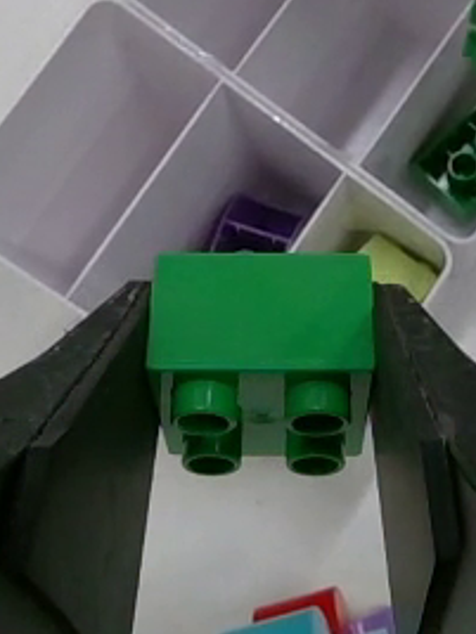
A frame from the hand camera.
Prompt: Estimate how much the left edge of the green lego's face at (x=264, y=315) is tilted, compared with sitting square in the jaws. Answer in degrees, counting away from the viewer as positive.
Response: 0

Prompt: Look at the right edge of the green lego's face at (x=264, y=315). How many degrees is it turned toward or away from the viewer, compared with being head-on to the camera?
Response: toward by 2 deg

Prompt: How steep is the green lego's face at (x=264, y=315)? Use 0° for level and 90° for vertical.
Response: 19 deg

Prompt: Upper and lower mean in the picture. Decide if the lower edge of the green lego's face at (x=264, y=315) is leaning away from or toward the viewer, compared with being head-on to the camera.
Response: toward

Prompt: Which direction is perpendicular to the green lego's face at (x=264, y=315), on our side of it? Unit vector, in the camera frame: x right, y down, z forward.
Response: [-0.05, -0.46, -0.89]

